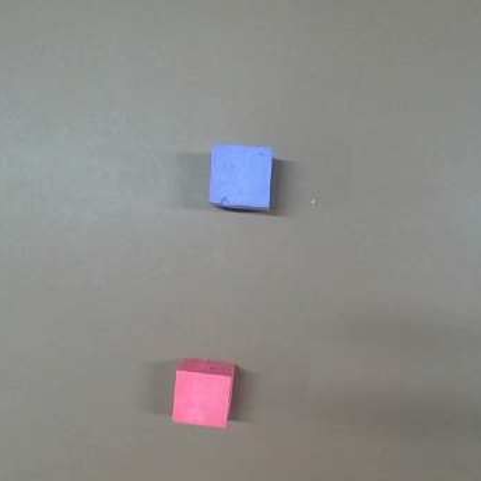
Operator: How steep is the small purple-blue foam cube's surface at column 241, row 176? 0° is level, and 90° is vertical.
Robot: 4 deg
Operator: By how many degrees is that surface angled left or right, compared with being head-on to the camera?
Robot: right by 1 deg
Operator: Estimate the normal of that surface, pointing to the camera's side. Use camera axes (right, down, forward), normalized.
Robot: x=0.01, y=0.03, z=-1.00
